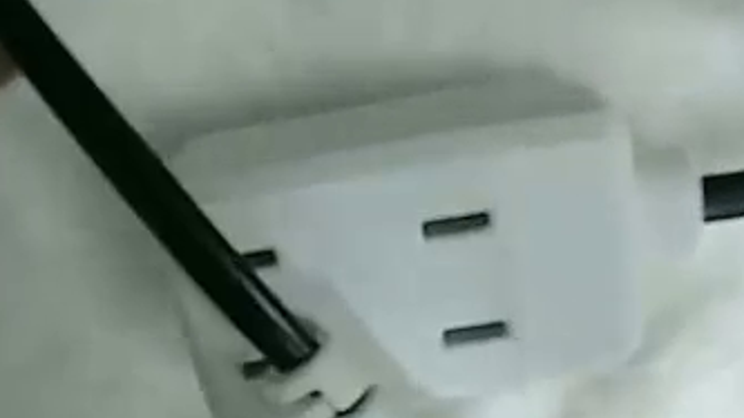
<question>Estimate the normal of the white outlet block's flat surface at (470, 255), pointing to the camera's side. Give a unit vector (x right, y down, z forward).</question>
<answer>[-0.07, 0.26, -0.96]</answer>
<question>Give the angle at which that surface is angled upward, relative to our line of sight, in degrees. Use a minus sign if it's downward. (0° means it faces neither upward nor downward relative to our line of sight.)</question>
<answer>-18</answer>
